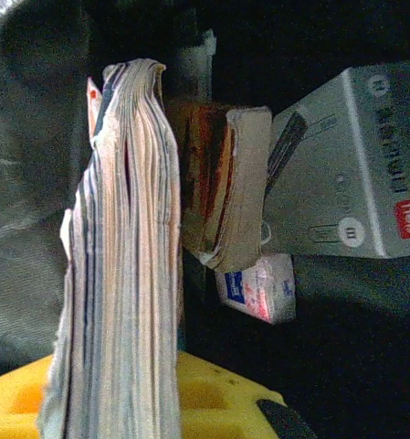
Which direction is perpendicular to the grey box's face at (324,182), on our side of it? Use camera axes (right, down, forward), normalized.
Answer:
[-0.91, 0.13, -0.40]
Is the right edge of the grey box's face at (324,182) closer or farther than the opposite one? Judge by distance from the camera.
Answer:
closer
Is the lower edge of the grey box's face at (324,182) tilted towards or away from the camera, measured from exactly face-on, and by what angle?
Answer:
8° away
